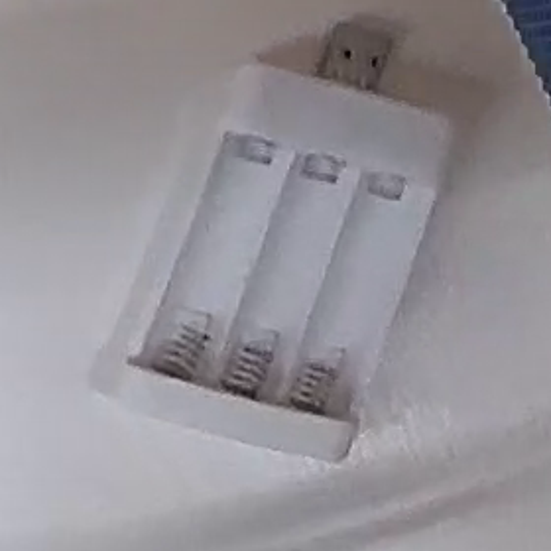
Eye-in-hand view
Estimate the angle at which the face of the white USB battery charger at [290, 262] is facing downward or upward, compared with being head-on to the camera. 6° down
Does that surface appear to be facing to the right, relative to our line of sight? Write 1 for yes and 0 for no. 1
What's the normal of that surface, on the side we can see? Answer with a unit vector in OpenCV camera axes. x=0.20, y=0.11, z=-0.97
